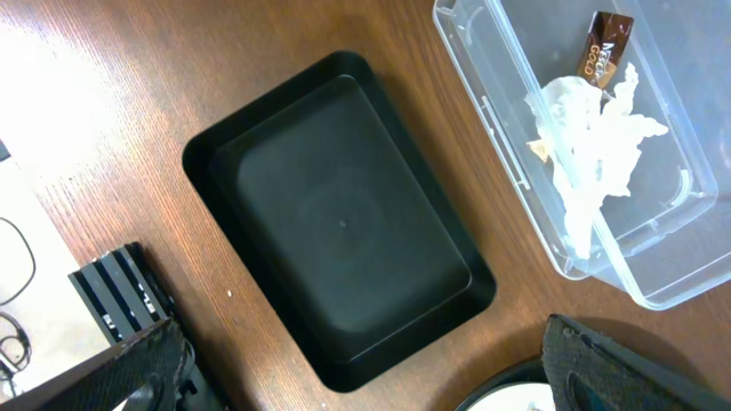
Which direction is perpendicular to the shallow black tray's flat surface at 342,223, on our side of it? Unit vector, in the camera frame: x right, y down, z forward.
x=0.06, y=0.06, z=-1.00
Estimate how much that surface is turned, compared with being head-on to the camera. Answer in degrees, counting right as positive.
0
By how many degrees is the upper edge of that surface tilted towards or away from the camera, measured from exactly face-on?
6° towards.
